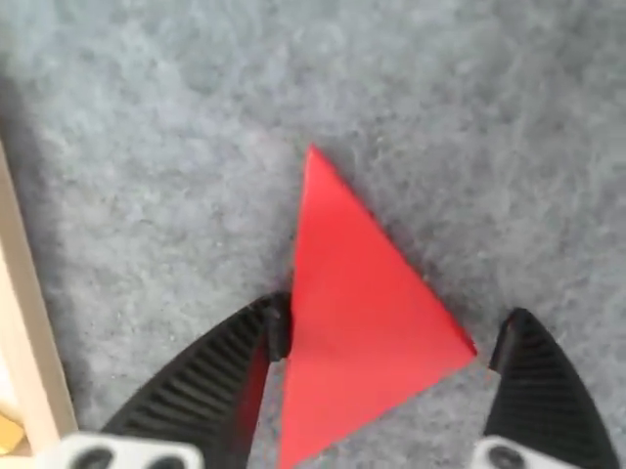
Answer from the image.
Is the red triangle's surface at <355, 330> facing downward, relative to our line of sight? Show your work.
Normal (right, down, forward): x=-0.09, y=0.39, z=-0.92
Result: Yes
